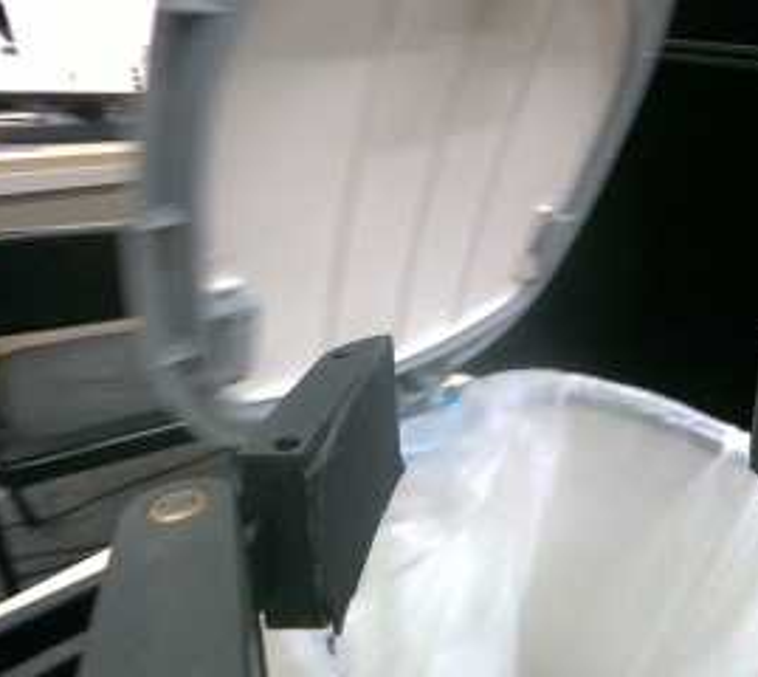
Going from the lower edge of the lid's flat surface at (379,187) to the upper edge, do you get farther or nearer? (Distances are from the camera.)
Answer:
nearer
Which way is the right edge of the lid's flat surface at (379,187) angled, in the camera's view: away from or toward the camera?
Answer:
away
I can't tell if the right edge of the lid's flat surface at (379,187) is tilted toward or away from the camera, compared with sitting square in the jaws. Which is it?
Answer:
away
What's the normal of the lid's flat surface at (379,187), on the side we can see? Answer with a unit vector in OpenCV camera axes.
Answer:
[0.62, 0.57, -0.54]
